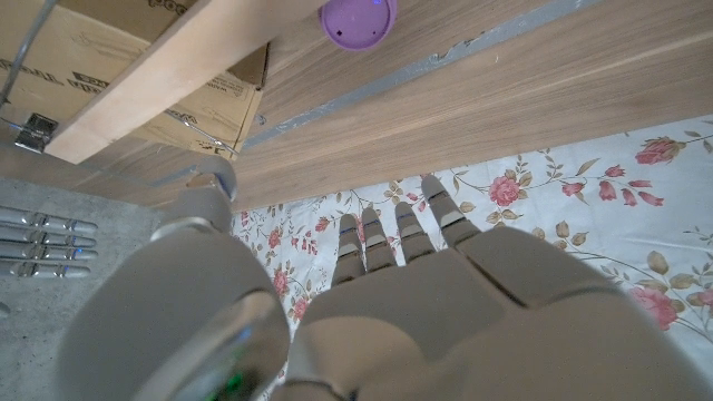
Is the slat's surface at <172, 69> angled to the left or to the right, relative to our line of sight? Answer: Left
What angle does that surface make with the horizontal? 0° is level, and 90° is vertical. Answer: 8 degrees
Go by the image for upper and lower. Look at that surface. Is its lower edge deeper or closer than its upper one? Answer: Deeper
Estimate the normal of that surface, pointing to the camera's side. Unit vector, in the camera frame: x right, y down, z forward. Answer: x=-0.08, y=0.92, z=-0.39
